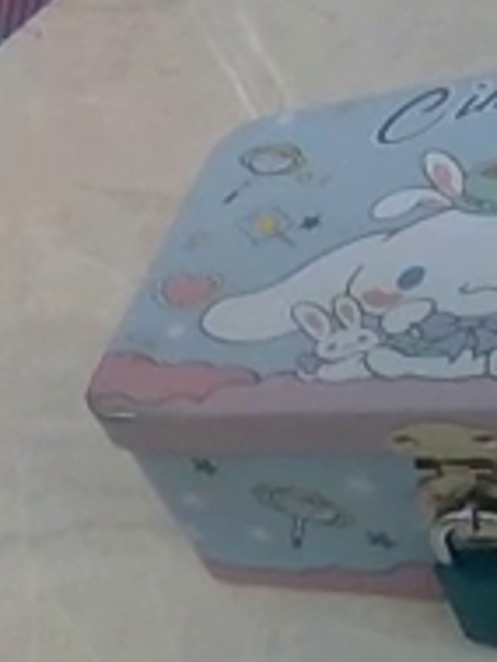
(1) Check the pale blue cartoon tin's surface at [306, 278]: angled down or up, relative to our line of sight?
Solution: up
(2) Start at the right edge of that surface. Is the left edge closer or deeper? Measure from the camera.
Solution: deeper
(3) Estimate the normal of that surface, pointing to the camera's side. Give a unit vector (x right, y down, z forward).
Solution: (-0.36, -0.71, -0.61)
